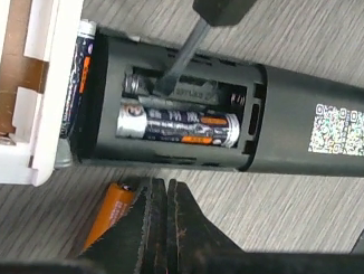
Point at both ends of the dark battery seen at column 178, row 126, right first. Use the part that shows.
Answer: column 239, row 132 and column 117, row 121
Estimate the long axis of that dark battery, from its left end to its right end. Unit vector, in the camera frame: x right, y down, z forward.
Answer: [0.83, 0.07, 0.55]
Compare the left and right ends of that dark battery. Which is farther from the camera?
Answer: Right.
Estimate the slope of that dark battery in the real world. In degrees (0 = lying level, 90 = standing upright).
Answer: 1°.
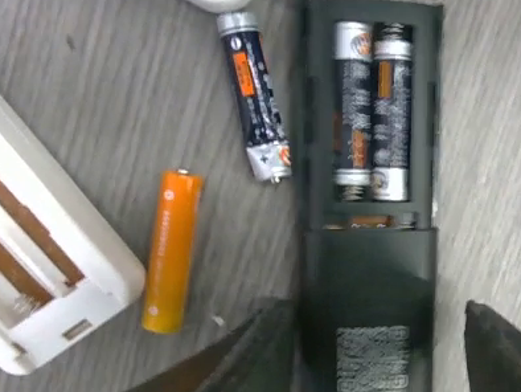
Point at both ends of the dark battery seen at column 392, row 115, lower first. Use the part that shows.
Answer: column 390, row 200 and column 394, row 24
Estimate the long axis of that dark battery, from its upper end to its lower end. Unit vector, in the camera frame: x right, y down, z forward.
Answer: [0.00, 1.00, 0.06]
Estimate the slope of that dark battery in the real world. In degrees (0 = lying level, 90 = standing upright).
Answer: 2°.
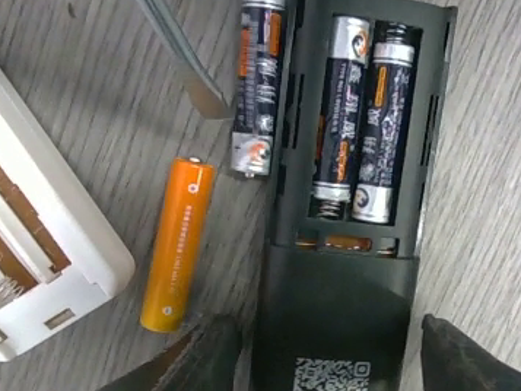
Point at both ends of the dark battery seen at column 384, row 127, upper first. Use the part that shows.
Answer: column 399, row 25 and column 369, row 222
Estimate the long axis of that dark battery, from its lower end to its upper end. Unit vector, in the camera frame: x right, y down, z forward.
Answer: [0.12, -0.99, -0.08]
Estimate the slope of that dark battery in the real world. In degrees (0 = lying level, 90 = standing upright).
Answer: 2°.
